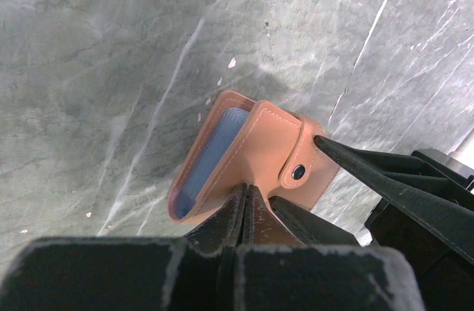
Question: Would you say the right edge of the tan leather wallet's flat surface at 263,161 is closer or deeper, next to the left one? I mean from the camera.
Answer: deeper

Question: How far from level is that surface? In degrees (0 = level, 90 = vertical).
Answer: 5°

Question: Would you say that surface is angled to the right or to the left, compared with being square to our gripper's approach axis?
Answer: right

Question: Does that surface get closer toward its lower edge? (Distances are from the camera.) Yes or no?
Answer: no

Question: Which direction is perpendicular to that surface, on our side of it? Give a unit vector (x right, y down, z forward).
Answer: [0.48, 0.55, -0.69]

